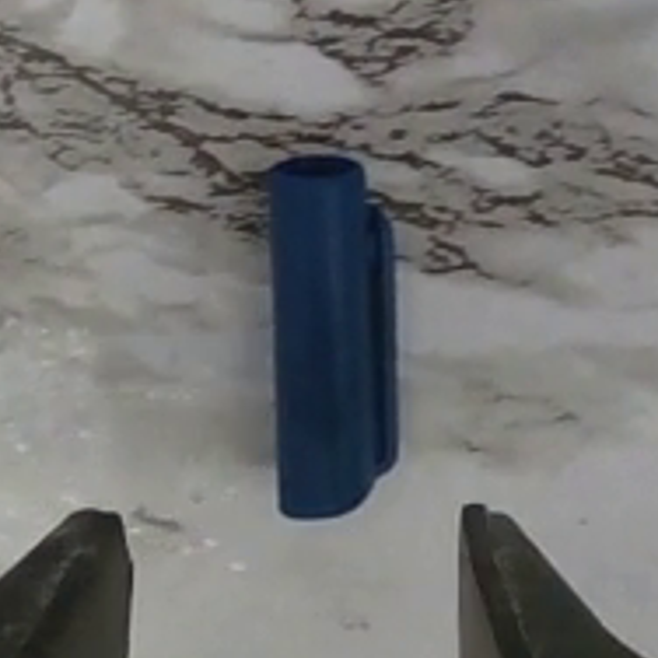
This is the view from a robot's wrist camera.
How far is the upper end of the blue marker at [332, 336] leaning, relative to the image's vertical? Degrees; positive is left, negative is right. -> 3
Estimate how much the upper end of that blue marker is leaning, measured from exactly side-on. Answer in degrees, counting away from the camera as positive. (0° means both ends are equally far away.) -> -21
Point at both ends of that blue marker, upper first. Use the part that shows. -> [321, 156] and [343, 516]
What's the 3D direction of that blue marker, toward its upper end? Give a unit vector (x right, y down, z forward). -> [-0.06, -0.93, -0.36]
